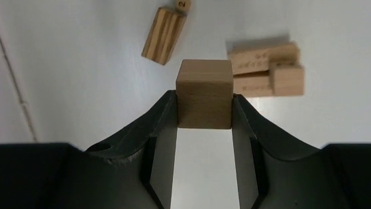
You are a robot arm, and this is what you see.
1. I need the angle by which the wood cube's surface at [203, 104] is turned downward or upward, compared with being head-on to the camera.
Downward by 28 degrees.
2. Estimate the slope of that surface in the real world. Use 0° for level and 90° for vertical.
4 degrees.
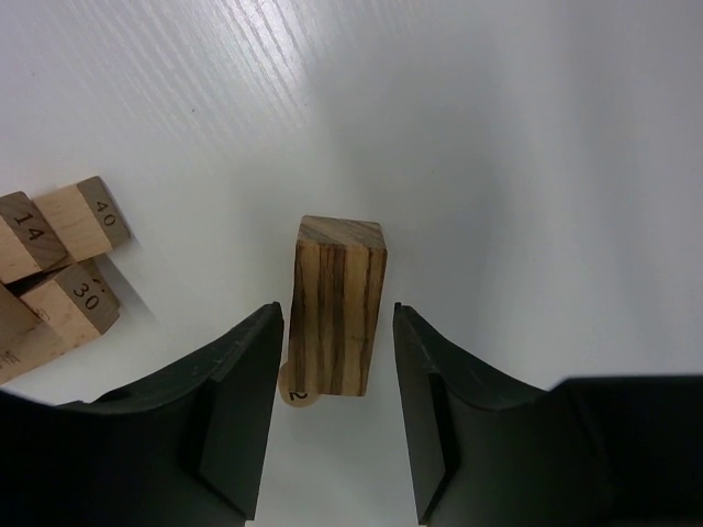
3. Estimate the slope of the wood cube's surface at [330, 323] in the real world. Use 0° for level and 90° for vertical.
0 degrees.
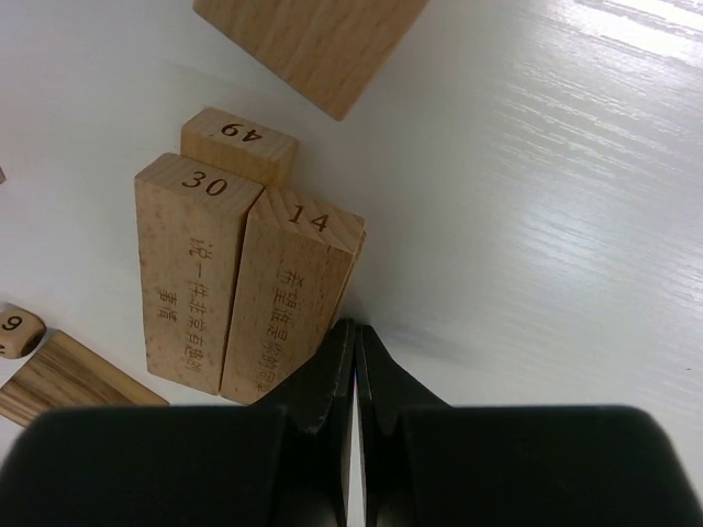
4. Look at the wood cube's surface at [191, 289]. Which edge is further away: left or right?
The left edge.
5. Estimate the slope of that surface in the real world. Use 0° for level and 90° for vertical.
1 degree.
